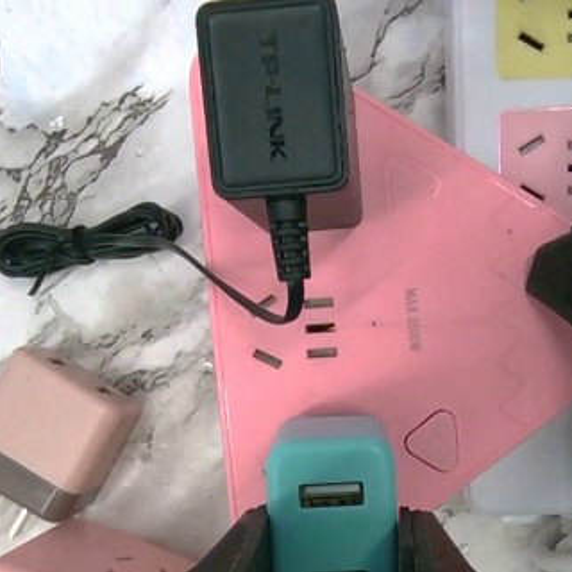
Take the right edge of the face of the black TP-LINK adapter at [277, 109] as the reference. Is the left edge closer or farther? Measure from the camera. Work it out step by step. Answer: Normal (right, down, forward): [-0.17, -0.07, -0.98]
Result: Farther.
